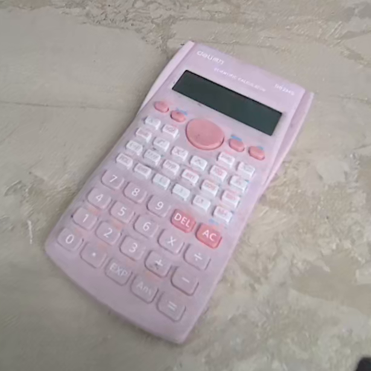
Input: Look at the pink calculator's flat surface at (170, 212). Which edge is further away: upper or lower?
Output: The upper edge
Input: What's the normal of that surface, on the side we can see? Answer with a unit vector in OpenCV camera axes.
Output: (0.04, -0.53, -0.85)
